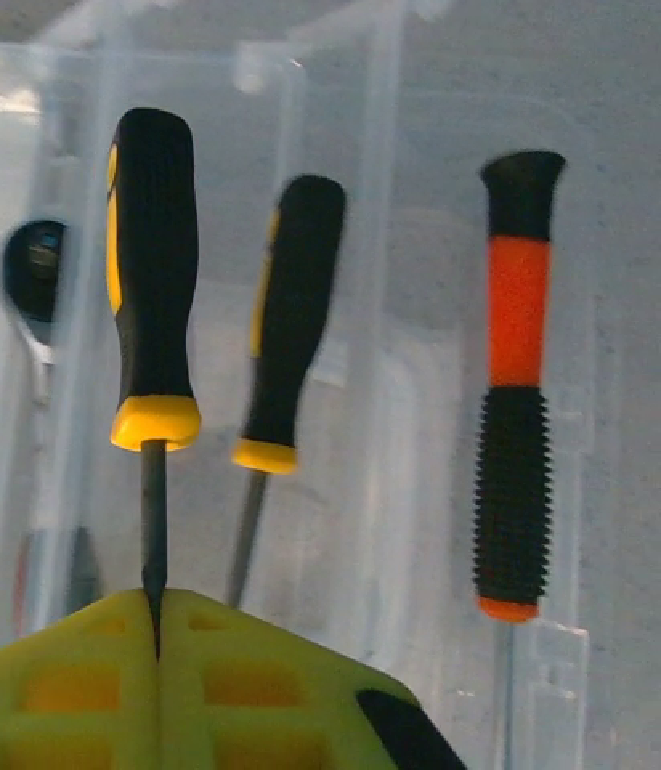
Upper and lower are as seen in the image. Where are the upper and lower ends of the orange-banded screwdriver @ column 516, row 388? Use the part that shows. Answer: column 517, row 151 and column 514, row 623
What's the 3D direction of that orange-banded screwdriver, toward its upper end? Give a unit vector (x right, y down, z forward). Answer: [0.04, -0.99, 0.16]
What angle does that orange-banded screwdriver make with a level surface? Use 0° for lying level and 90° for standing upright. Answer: 1 degree
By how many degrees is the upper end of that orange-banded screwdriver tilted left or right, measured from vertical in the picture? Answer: 0 degrees
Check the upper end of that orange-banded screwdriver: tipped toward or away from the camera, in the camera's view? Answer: away
